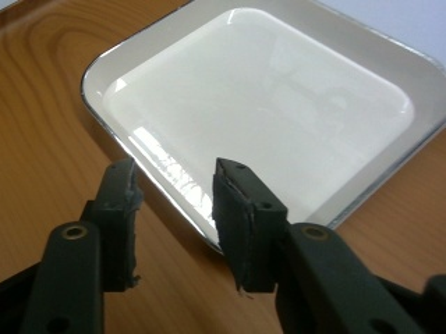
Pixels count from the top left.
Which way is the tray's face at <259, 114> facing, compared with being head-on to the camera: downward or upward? Up.
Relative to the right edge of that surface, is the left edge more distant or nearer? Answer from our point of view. Nearer.
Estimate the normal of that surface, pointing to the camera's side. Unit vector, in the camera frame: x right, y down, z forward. x=0.07, y=-0.46, z=-0.89
